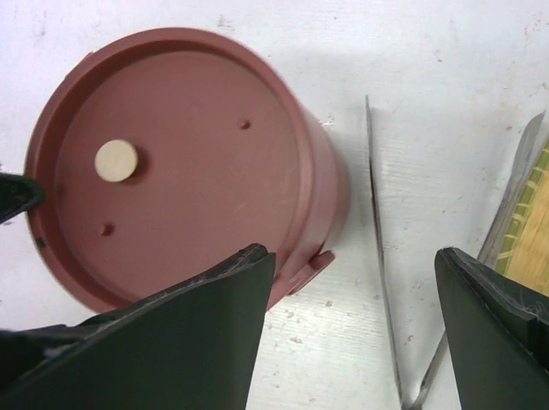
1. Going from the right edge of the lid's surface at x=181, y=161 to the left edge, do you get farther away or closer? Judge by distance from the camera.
Farther away
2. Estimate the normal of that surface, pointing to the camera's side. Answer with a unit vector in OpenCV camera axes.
[-0.31, -0.03, -0.95]
